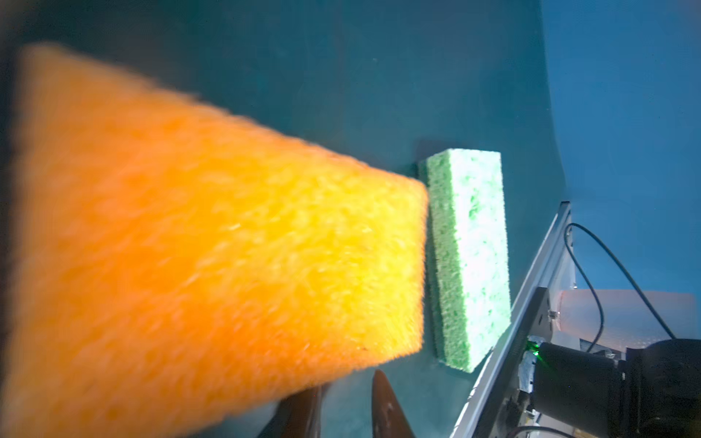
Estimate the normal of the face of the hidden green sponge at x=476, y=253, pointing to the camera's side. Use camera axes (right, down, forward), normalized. x=0.63, y=-0.05, z=-0.77
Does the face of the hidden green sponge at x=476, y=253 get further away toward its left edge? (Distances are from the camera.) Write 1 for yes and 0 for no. 0
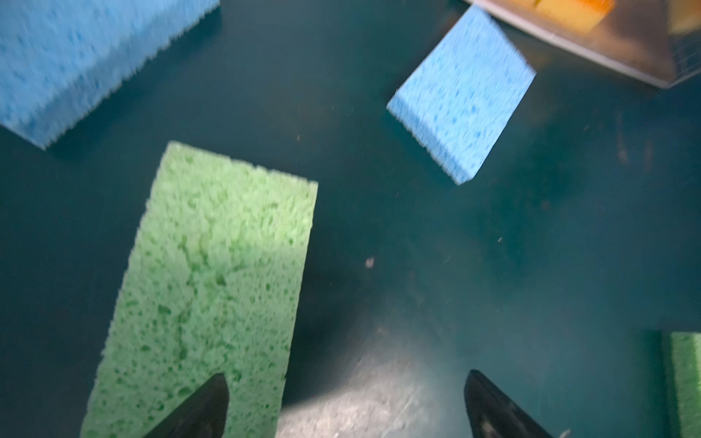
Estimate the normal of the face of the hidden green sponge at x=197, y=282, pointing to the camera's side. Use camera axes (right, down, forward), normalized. x=0.31, y=-0.23, z=-0.92
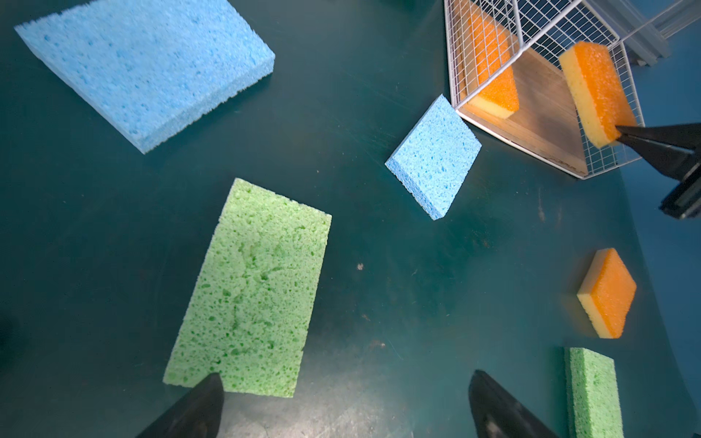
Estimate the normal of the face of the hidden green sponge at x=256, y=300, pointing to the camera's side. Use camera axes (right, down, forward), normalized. x=0.44, y=-0.27, z=-0.85
